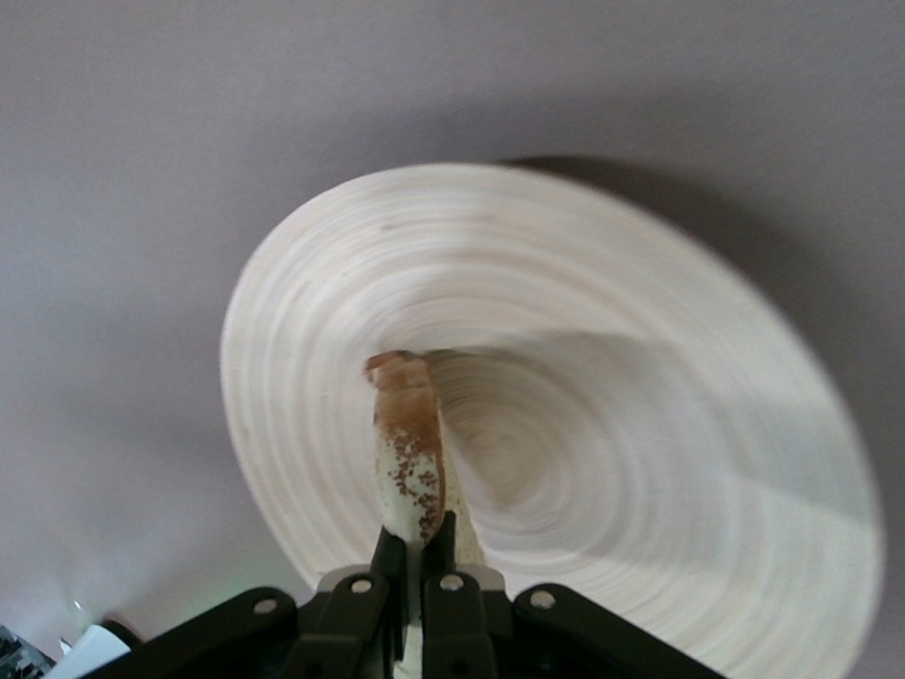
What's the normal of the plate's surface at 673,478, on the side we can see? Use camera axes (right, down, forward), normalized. x=-0.54, y=0.31, z=-0.78
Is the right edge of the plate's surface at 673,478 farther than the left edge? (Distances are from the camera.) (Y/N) N
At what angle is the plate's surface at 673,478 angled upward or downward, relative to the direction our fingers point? 15 deg down
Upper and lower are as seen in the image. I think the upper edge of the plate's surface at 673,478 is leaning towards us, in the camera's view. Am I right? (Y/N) Y
